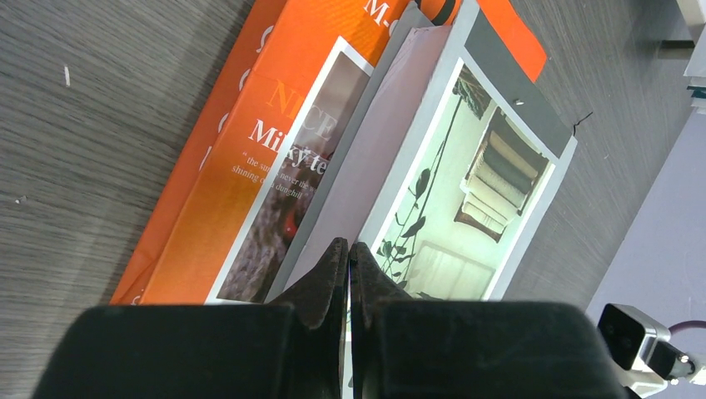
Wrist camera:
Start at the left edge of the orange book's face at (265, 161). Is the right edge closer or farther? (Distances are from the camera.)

Farther.

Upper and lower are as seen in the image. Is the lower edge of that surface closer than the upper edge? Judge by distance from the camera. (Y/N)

N

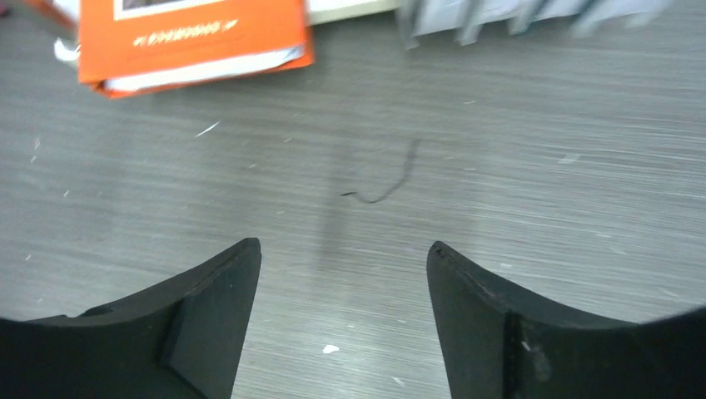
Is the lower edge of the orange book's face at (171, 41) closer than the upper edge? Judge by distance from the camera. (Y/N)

Y

